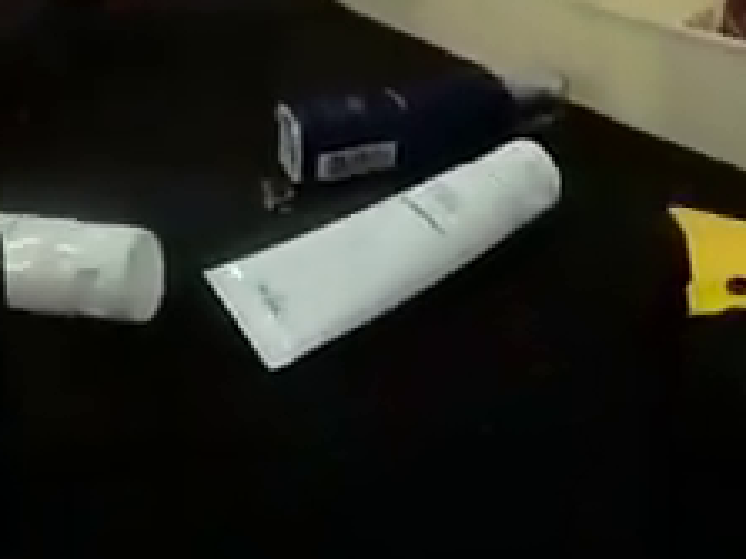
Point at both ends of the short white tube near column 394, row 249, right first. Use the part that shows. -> column 552, row 160 and column 230, row 325
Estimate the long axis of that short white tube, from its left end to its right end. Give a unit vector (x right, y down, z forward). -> x=0.85, y=-0.46, z=0.25
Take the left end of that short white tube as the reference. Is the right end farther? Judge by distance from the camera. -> yes
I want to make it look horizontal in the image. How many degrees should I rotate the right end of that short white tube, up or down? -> turn it down by 27°
